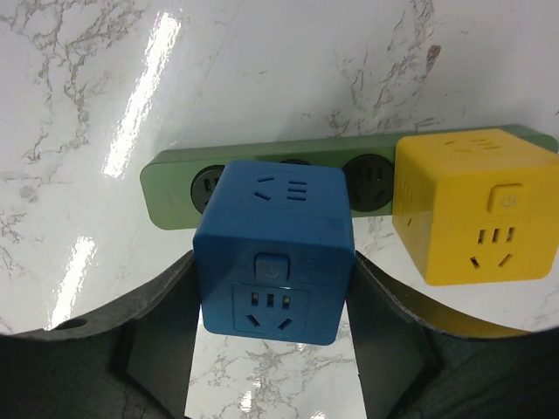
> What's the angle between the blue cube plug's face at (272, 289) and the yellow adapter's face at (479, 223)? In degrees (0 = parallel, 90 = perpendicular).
6 degrees
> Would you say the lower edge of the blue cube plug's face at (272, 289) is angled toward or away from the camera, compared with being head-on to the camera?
away
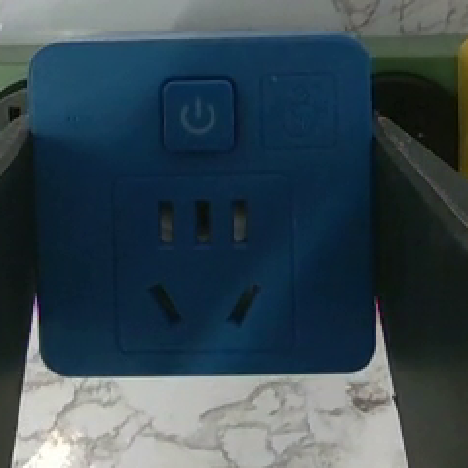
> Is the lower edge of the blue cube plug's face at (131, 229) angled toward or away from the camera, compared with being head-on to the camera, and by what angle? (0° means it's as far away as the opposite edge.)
19 degrees away
